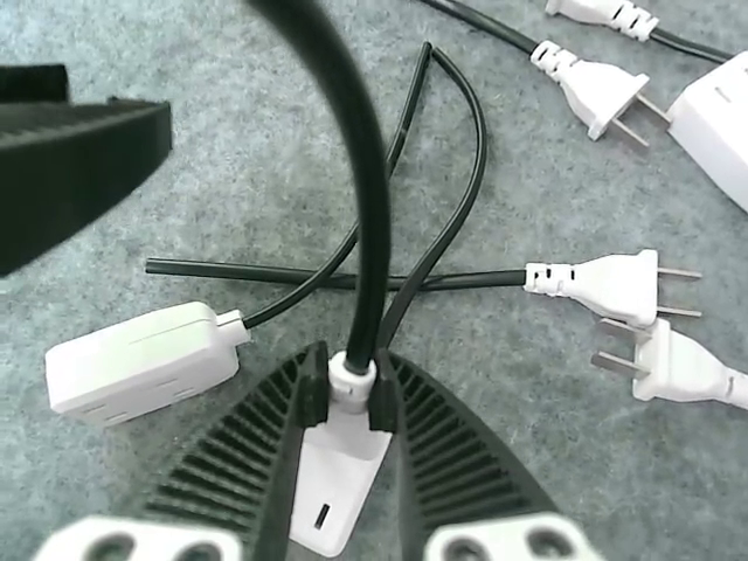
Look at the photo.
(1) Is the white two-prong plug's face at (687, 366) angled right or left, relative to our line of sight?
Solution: right
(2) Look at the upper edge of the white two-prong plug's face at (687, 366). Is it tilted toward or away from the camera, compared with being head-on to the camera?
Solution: away from the camera
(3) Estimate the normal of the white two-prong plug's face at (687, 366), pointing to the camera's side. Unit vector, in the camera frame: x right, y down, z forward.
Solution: [0.09, -0.38, -0.92]
